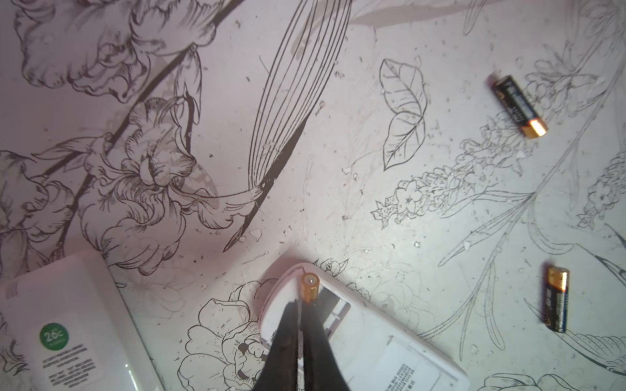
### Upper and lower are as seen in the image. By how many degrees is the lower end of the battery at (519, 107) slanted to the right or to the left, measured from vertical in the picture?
36 degrees right

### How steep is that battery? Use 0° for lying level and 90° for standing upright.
0 degrees

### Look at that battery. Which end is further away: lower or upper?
lower

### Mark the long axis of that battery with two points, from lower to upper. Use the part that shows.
(540, 136) and (498, 79)

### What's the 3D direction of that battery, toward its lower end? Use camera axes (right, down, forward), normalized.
x=0.68, y=0.72, z=0.15

